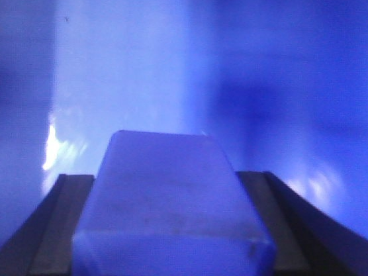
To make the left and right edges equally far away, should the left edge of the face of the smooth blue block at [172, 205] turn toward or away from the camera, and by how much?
Turn it away from the camera by 6 deg

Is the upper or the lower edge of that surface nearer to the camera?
Lower

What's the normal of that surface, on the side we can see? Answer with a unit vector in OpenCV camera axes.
x=0.08, y=-0.90, z=-0.44

